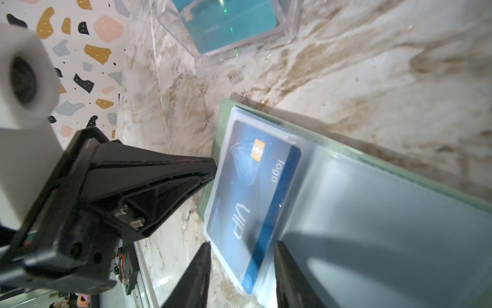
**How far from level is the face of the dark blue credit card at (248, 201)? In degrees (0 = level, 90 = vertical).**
2 degrees

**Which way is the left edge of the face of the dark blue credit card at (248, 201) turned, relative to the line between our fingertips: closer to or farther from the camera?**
farther from the camera

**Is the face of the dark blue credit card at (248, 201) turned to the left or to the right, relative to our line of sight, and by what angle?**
45 degrees to the left

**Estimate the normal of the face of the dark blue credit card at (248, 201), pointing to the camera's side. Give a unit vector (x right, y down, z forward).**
x=-0.71, y=-0.04, z=-0.71

